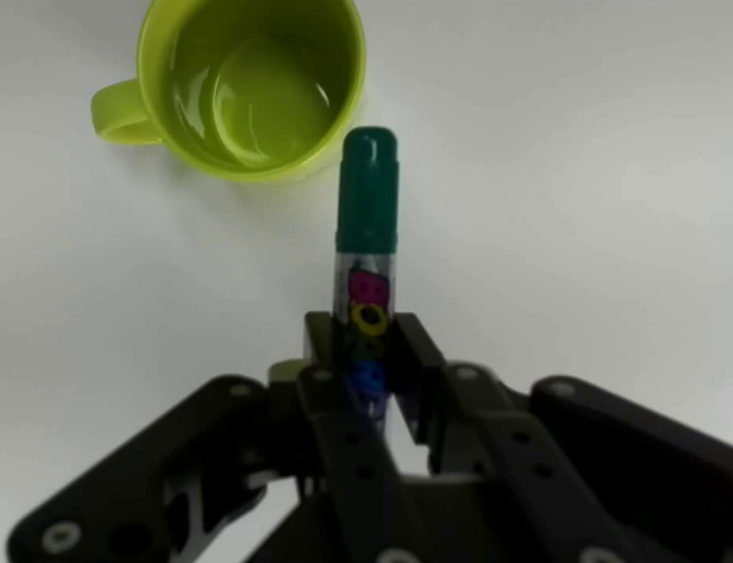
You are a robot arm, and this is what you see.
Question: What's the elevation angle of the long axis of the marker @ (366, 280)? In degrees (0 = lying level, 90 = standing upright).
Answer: 11 degrees

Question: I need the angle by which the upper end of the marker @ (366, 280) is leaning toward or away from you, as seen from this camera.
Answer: Away by 4 degrees

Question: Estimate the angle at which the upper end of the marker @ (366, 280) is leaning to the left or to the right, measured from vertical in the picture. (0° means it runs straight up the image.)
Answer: Right by 1 degree

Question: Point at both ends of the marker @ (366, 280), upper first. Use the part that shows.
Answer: (369, 127) and (364, 431)

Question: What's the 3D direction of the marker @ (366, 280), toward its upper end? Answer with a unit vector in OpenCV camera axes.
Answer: [0.02, -1.00, 0.06]

